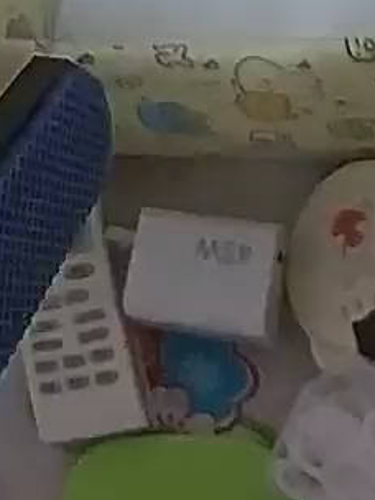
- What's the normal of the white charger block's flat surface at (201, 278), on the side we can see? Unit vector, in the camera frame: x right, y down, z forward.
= (-0.32, -0.23, -0.92)
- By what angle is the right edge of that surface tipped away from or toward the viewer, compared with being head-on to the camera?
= 18 degrees toward.
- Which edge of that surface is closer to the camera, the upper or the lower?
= Lower.
